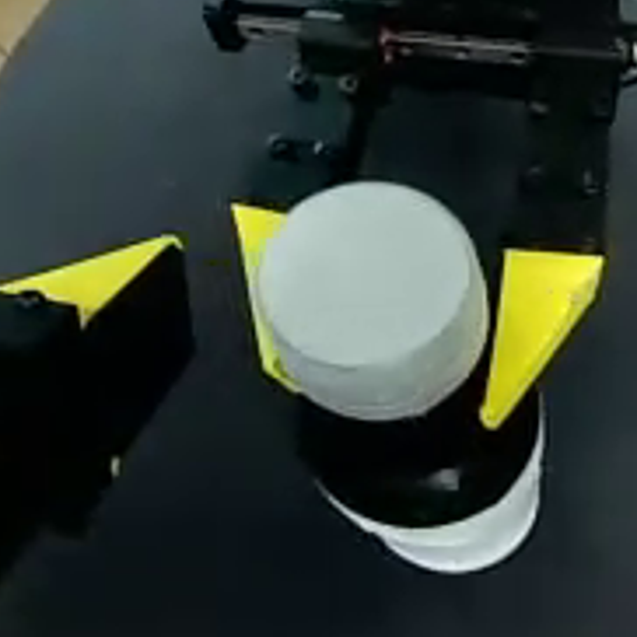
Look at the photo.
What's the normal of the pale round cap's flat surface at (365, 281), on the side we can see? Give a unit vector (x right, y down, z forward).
(-0.21, -0.39, -0.90)
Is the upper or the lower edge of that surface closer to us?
lower
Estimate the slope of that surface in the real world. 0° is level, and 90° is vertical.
3°
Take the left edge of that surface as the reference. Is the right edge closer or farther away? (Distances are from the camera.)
closer
